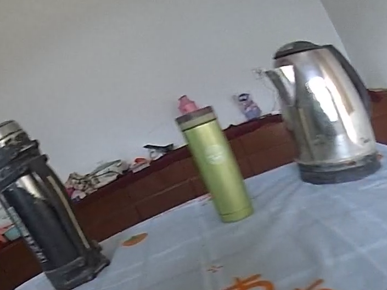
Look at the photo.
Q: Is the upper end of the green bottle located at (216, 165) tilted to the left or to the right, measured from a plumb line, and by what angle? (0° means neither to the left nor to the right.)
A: 2° right
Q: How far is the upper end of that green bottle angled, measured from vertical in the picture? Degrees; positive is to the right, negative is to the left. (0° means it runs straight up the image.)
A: -22
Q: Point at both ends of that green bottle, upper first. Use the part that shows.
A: (192, 111) and (237, 220)
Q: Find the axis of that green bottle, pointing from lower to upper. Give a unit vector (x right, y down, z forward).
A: (-0.38, -0.92, -0.07)
